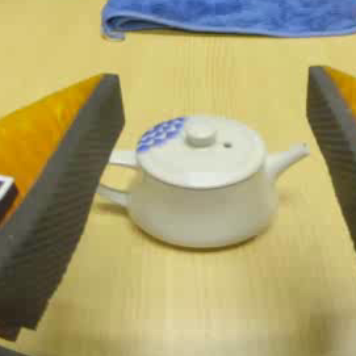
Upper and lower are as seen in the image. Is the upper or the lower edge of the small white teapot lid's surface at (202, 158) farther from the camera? upper
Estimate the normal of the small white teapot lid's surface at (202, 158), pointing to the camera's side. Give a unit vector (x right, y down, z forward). [-0.03, -0.41, -0.91]
